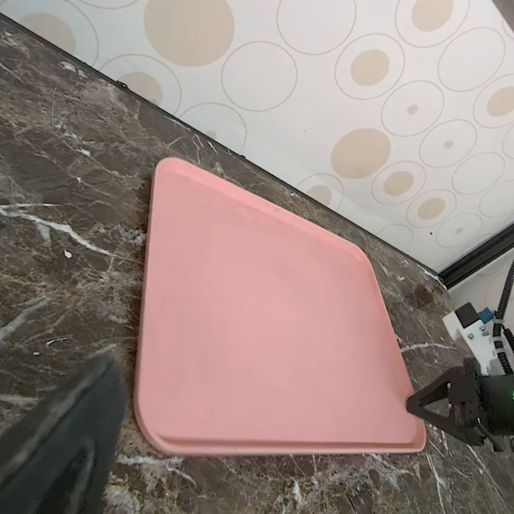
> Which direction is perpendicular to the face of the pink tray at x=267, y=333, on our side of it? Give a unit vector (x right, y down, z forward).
x=0.64, y=-0.50, z=-0.59
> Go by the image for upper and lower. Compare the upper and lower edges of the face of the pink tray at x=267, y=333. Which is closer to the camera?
Lower
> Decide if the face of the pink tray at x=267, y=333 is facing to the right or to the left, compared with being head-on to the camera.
Right
